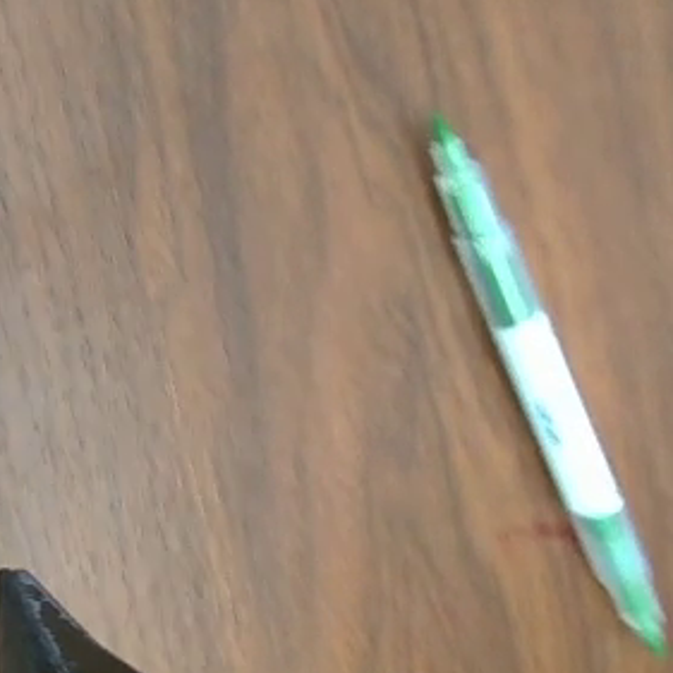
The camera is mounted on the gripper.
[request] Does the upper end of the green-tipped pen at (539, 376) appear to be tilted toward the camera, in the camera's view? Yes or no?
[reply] yes
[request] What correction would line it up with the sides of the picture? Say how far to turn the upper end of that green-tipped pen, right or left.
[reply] turn it right by 23°
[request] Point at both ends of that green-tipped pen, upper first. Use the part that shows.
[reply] (430, 119) and (657, 655)
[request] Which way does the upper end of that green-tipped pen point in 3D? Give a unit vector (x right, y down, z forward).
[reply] (-0.39, -0.85, -0.34)
